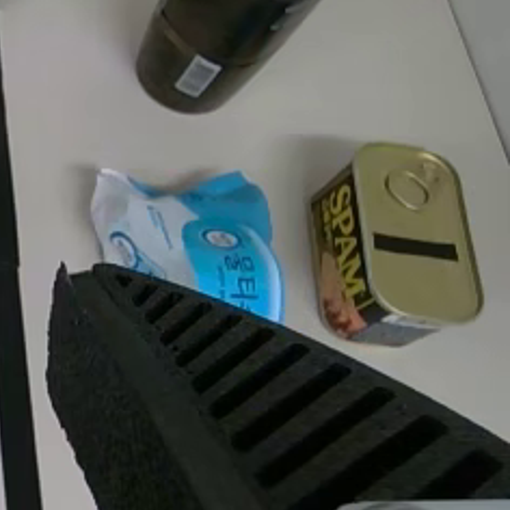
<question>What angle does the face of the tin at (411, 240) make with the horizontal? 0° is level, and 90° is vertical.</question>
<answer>2°.</answer>
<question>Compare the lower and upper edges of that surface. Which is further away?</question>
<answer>Upper.</answer>
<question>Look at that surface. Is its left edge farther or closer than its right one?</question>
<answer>Closer.</answer>
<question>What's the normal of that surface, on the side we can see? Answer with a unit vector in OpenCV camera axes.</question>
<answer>[0.42, -0.43, -0.80]</answer>
